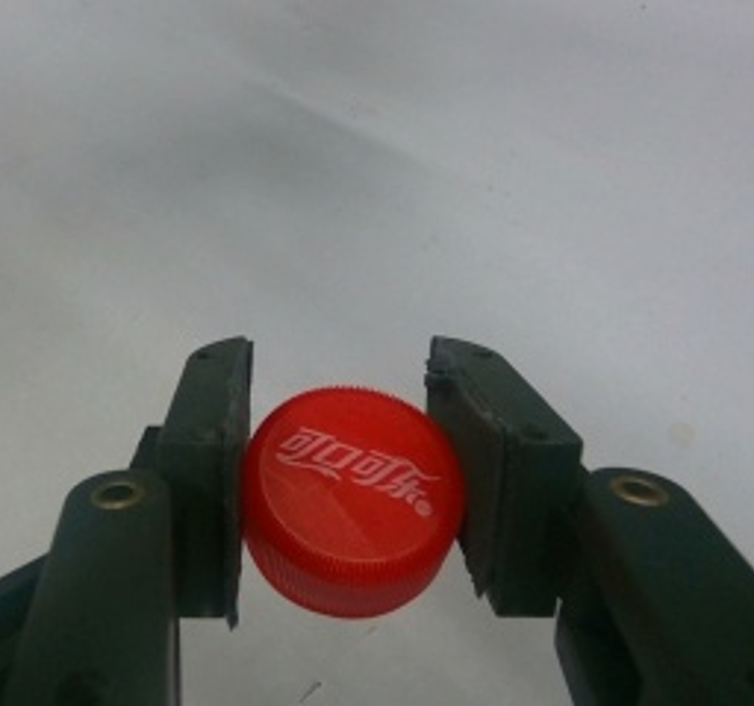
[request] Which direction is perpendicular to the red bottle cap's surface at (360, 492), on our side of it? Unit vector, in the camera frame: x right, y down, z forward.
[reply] x=0.19, y=-0.58, z=-0.79
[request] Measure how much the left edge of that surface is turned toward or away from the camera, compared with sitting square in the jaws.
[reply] 4° toward
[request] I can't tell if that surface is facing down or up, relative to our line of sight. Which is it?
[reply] Up
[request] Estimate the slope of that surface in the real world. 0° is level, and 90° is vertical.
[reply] 13°
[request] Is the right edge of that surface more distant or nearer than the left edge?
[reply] More distant
